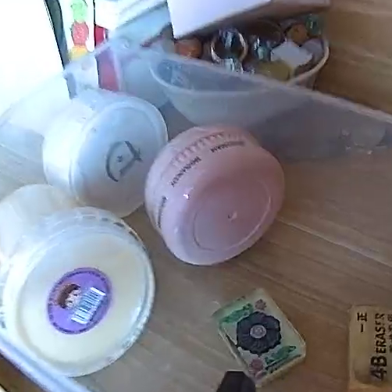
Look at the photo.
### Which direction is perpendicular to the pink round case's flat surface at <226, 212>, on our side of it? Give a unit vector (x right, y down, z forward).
x=0.48, y=0.53, z=-0.70

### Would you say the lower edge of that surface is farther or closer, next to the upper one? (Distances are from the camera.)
Farther.

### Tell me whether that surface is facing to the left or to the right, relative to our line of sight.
To the right.

